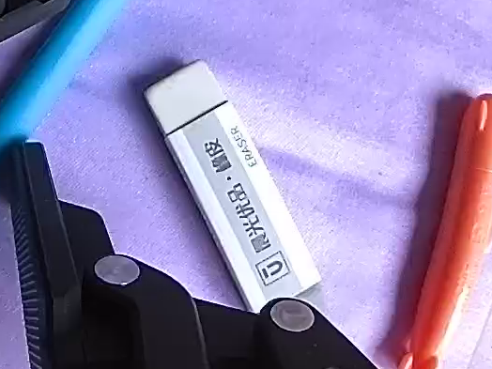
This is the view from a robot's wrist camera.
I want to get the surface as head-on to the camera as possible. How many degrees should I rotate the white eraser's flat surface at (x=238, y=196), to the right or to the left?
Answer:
Turn it 11° left.
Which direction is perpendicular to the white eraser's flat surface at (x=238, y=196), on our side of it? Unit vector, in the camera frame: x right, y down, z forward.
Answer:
x=0.20, y=-0.06, z=-0.98
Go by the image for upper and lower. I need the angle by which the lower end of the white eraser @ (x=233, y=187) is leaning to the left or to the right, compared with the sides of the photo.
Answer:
26° right.
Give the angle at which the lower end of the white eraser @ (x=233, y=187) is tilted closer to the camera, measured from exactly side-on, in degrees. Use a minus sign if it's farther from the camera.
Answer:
-2
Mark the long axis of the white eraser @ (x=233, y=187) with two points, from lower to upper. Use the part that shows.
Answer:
(x=286, y=303) and (x=174, y=72)
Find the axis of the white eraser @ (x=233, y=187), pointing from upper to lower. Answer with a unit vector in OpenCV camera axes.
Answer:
x=0.46, y=0.88, z=0.04
